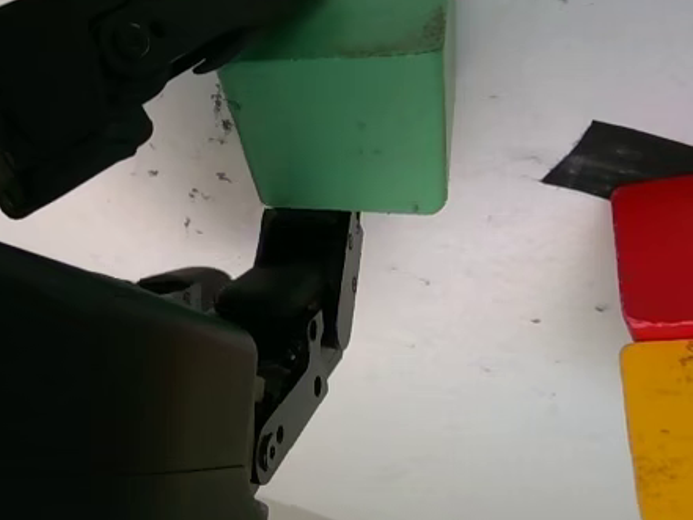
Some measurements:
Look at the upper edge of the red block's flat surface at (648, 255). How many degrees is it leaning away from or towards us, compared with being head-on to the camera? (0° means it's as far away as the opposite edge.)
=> away from us by 34°
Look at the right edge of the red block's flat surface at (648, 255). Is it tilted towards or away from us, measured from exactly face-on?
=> towards us
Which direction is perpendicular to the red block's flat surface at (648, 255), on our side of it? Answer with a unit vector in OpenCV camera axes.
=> (-0.44, -0.55, -0.71)
